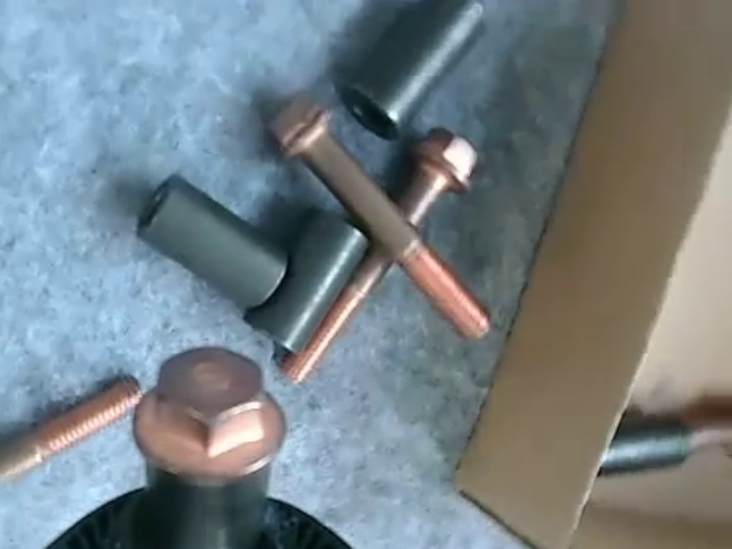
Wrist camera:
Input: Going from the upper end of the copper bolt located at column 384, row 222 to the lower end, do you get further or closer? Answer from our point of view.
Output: further
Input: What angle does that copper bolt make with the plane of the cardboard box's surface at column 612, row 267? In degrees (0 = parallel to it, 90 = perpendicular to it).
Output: 56 deg
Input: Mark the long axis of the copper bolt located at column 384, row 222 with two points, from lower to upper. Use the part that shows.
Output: column 483, row 334 and column 285, row 107
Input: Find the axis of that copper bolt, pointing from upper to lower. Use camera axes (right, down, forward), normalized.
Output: [0.65, 0.73, 0.20]
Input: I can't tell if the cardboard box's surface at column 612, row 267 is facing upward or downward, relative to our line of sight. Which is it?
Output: upward
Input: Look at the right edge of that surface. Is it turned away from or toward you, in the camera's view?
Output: toward me
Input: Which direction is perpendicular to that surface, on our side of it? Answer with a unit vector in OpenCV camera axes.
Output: [-0.87, -0.24, -0.44]
